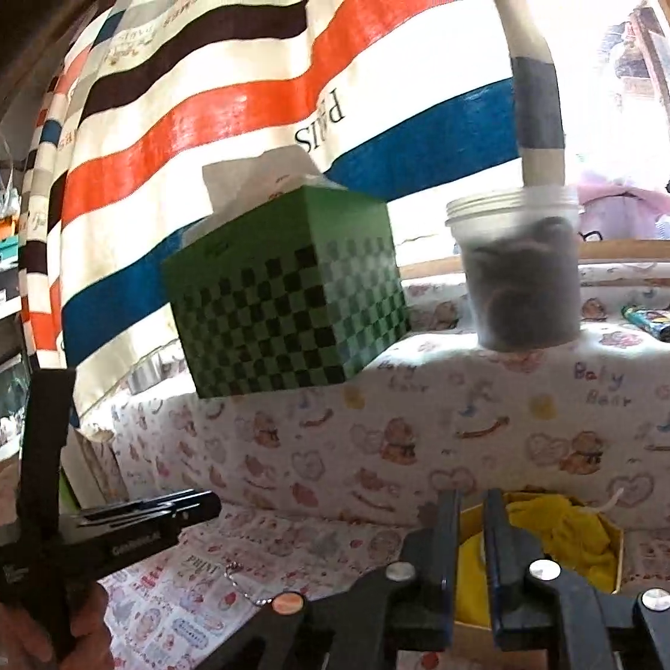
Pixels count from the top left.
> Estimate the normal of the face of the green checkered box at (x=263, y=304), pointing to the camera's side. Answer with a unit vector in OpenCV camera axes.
(-0.49, 0.29, -0.82)
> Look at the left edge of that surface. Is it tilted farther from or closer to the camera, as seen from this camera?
Farther.
